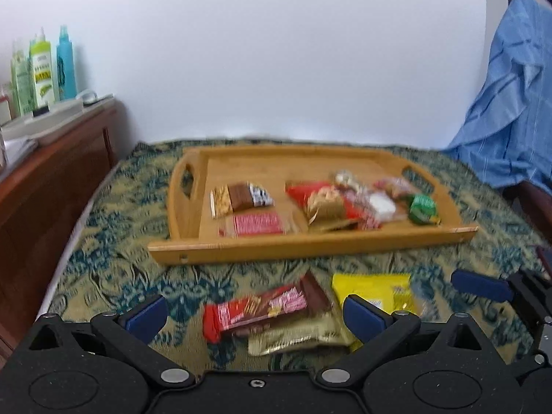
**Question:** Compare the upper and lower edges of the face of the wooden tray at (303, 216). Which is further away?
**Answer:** The upper edge.

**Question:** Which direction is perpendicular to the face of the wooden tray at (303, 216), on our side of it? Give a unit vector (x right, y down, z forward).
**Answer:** x=0.01, y=-0.88, z=-0.47

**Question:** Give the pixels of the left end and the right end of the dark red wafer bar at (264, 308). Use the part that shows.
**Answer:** (201, 328) and (325, 286)

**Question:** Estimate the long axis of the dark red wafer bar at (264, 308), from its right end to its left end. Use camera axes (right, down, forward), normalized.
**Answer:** x=-0.94, y=0.30, z=-0.18

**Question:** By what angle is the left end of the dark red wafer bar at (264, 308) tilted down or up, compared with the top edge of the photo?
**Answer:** Down by 19 degrees.

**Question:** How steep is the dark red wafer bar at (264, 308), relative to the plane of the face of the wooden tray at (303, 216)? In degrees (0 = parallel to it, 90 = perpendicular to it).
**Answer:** 11 degrees.

